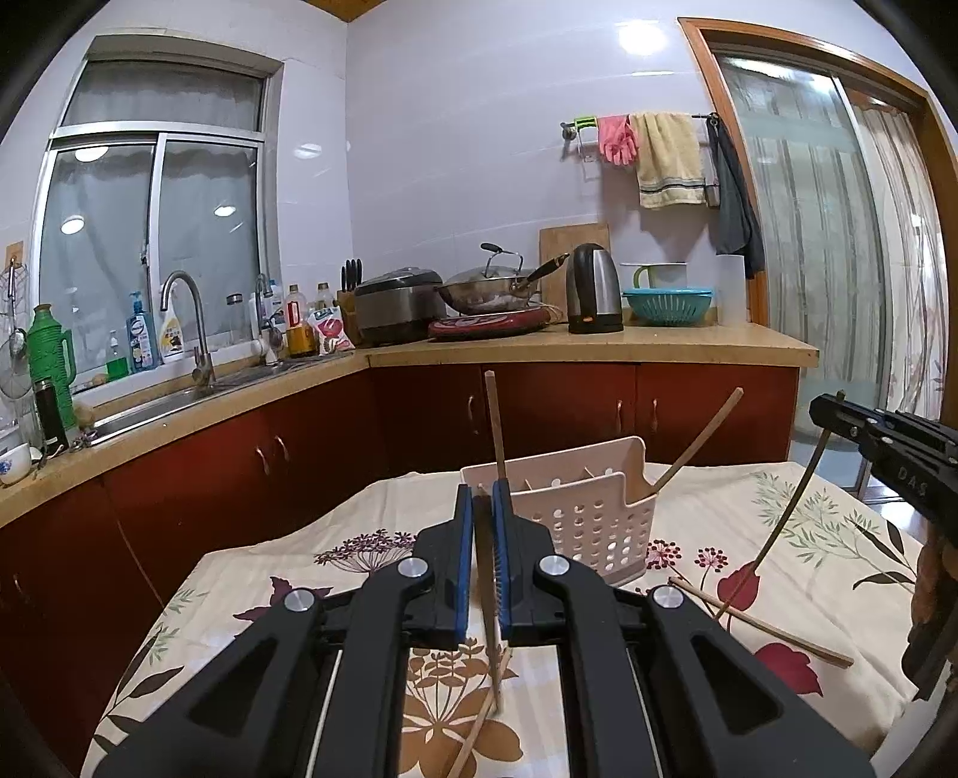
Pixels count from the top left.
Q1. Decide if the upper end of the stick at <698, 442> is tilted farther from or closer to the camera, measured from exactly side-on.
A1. closer

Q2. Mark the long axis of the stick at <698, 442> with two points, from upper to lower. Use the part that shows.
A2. <742, 388> and <651, 493>

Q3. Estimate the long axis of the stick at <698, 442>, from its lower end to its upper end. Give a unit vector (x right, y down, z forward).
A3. (0.41, -0.77, -0.50)

